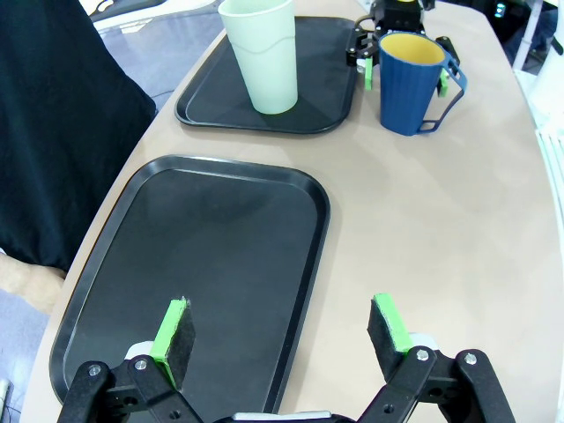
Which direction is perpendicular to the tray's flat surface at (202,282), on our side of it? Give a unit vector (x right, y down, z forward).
x=-0.13, y=-0.52, z=-0.85
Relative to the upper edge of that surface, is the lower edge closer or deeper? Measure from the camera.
Closer
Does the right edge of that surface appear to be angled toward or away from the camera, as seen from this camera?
Toward
